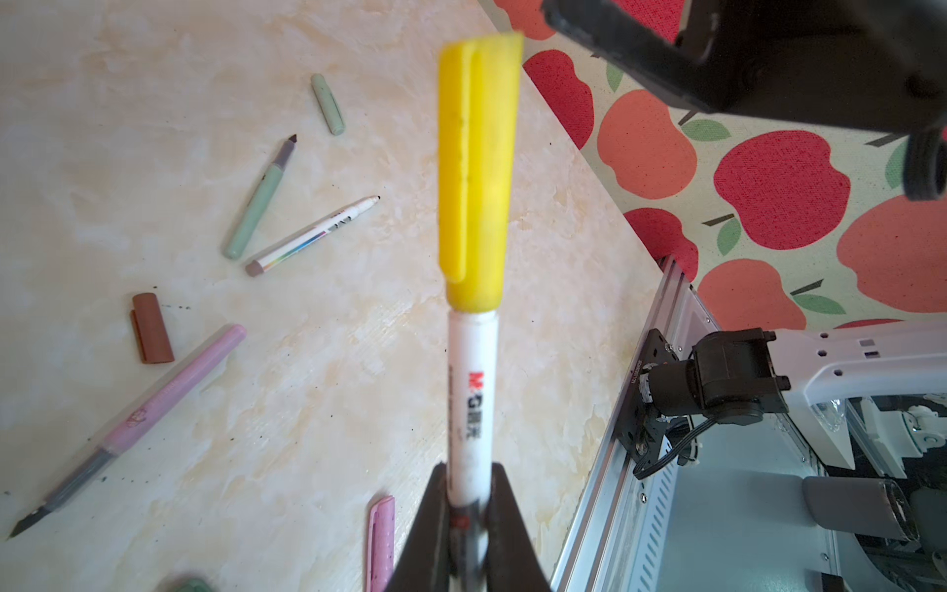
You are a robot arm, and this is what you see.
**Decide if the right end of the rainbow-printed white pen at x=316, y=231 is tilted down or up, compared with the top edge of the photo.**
up

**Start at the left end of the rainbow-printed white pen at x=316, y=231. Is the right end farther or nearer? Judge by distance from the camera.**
farther

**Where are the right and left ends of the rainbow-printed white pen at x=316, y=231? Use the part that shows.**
x=379, y=195 and x=246, y=271

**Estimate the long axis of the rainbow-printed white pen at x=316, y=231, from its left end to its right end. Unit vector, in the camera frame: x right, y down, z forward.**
[0.52, -0.56, 0.64]

